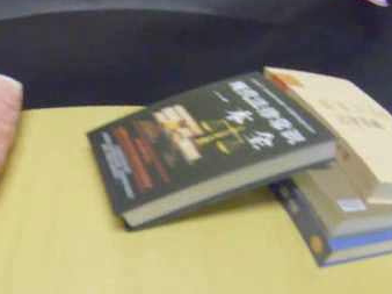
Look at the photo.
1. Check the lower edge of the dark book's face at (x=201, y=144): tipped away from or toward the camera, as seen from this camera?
Toward
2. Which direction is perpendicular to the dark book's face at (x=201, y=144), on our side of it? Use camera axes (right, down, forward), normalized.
x=-0.27, y=-0.66, z=-0.70
